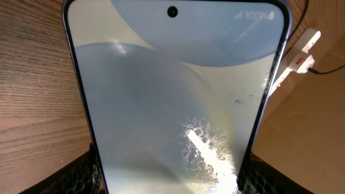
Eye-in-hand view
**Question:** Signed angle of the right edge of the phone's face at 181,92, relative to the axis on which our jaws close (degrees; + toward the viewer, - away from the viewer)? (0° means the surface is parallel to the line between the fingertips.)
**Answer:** 4

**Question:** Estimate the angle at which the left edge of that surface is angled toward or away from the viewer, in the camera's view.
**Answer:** 2 degrees away.

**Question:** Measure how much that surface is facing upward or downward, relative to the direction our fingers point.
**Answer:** 0 degrees.

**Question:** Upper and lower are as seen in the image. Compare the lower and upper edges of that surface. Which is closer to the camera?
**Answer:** Upper.

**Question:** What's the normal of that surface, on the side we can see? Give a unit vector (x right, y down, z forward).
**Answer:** (-0.08, 0.44, -0.89)

